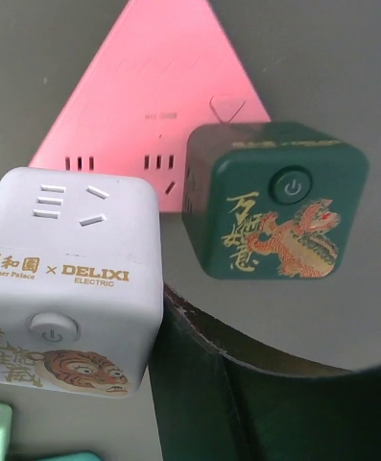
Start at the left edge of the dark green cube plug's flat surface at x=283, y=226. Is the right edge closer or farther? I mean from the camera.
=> Farther
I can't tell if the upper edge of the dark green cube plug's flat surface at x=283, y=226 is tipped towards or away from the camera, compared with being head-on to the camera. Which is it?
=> Towards
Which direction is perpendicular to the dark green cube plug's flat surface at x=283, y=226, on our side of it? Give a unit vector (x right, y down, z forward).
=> x=0.16, y=0.43, z=-0.89
